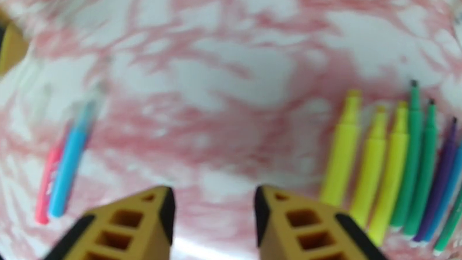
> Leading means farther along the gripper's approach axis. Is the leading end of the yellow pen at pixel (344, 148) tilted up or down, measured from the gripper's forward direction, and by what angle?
Up by 50°.
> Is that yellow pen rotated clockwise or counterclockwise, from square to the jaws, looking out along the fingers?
Clockwise.
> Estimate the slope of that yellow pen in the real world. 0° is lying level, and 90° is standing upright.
2°.
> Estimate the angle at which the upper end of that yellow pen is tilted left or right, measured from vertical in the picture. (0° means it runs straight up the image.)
Right by 12°.
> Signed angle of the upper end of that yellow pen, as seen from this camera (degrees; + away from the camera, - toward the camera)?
3
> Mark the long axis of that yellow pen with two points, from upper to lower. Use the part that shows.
(353, 89) and (328, 204)
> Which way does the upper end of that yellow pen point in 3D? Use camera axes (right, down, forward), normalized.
[0.25, -0.97, 0.03]
